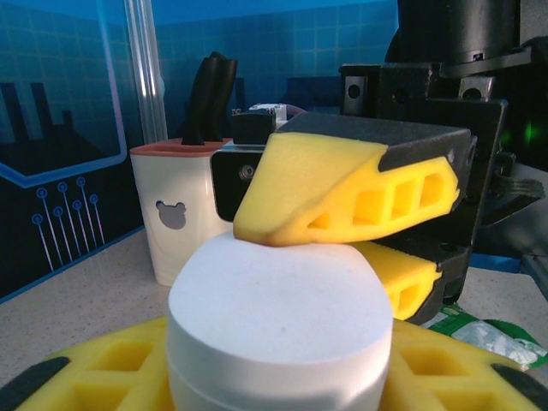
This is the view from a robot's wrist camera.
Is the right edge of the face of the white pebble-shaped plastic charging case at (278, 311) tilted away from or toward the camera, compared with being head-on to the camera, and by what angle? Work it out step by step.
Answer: Normal (right, down, forward): [0.06, -0.91, -0.41]
Result: 6 deg away
